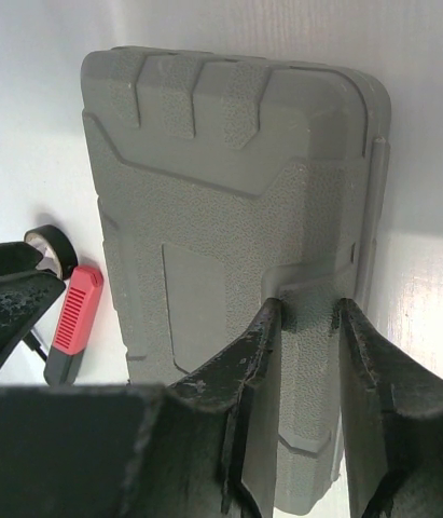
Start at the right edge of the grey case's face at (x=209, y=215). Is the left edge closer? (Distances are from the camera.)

no

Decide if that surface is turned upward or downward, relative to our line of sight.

down

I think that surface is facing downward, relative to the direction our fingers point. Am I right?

no

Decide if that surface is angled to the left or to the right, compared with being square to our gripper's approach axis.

left

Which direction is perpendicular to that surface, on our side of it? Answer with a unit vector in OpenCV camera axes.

(-0.64, 0.37, -0.67)

